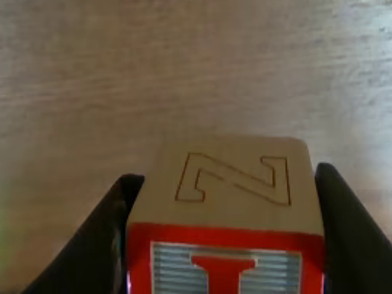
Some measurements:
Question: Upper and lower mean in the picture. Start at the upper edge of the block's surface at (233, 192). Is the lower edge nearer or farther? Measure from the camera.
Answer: nearer

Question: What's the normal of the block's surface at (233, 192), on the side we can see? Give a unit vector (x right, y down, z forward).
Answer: (-0.03, -0.82, -0.57)

